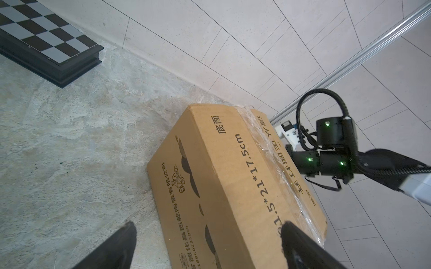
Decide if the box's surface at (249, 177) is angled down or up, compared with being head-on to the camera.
up
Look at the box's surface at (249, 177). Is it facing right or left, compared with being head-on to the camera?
right
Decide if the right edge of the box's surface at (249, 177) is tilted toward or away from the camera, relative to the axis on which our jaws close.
away
